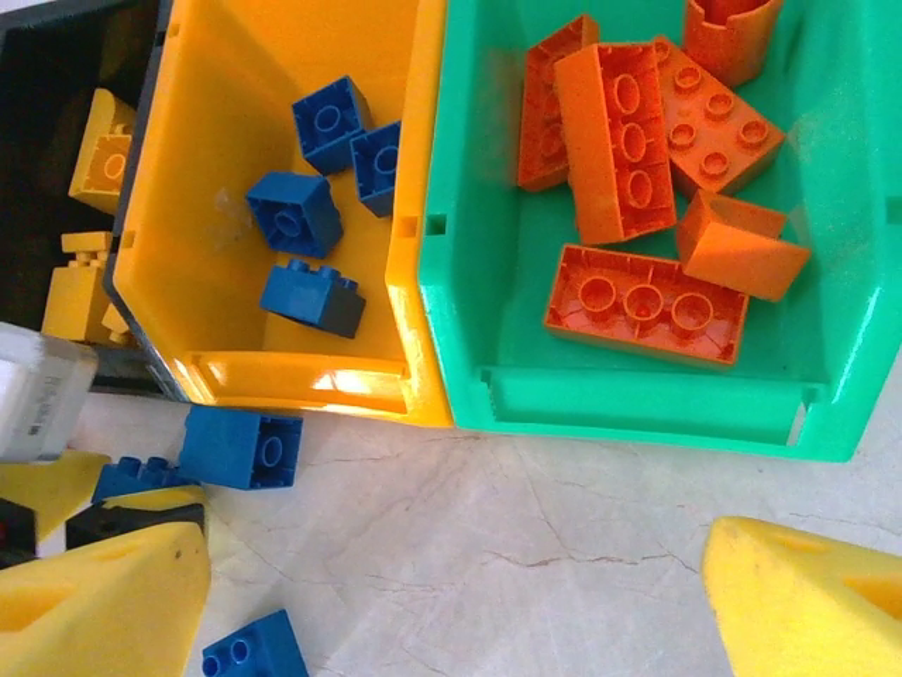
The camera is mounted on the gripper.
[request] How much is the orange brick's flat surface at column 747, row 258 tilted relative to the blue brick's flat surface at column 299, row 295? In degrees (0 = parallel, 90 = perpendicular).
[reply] 54°
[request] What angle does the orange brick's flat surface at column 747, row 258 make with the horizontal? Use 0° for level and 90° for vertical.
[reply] 51°
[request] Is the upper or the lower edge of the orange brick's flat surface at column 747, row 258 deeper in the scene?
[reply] the lower edge
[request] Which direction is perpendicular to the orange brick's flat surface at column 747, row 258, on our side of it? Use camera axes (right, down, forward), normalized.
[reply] [-0.30, 0.67, -0.68]
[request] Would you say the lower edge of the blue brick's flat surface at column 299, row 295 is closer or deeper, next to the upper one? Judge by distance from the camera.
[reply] closer
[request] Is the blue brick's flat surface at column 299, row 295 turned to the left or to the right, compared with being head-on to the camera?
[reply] to the left
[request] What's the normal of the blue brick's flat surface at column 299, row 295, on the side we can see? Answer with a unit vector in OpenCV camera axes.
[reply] [-0.31, -0.21, -0.93]
